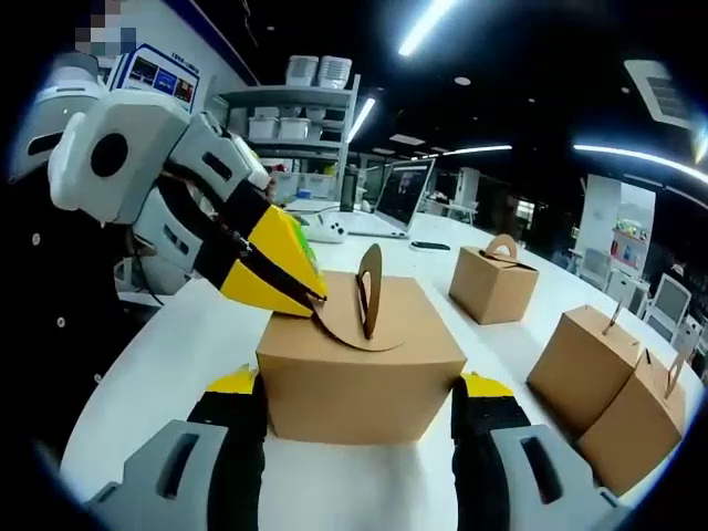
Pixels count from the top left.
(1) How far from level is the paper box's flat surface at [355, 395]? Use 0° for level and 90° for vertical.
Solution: 88 deg
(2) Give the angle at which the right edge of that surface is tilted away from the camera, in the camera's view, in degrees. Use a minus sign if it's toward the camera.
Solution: 3
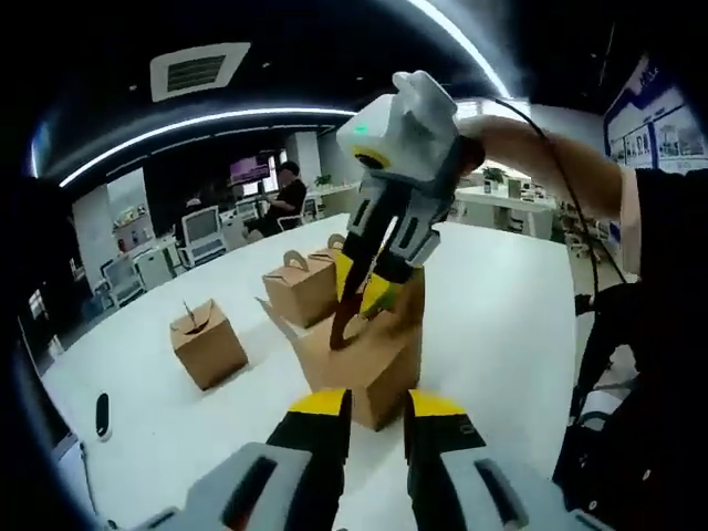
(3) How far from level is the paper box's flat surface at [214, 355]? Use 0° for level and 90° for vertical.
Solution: 90 deg
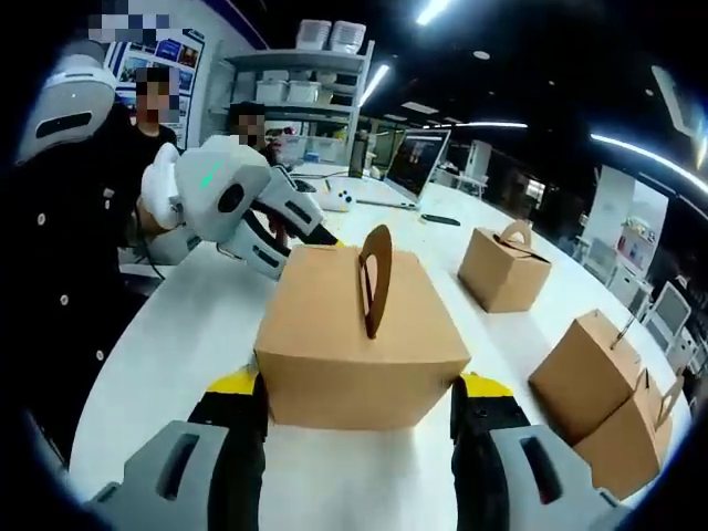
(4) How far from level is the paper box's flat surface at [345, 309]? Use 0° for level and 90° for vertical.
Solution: 2 deg
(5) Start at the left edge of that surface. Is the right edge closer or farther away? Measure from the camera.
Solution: Farther away
